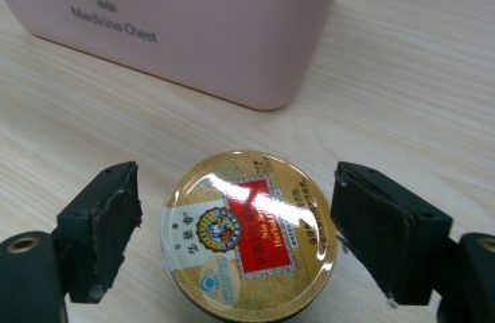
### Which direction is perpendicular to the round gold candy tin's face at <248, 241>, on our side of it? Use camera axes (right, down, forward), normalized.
[0.08, -0.48, -0.87]

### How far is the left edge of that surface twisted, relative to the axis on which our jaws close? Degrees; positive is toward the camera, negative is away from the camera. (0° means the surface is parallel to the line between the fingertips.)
-2

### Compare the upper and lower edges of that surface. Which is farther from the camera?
the upper edge

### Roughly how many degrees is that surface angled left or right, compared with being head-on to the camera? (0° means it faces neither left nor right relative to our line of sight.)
5° right

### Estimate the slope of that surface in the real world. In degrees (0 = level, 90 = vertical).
3°

